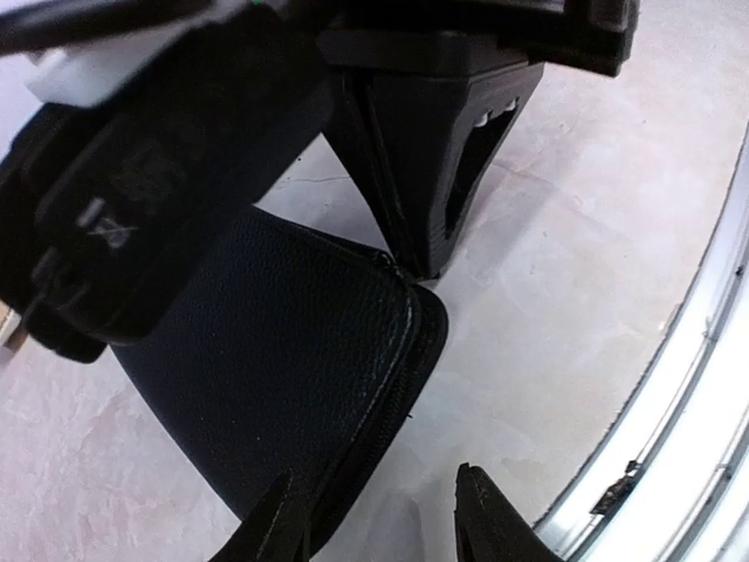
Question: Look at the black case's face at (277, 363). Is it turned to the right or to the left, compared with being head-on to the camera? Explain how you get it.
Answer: Normal (right, down, forward): (-0.46, -0.36, -0.81)
Result: Left.

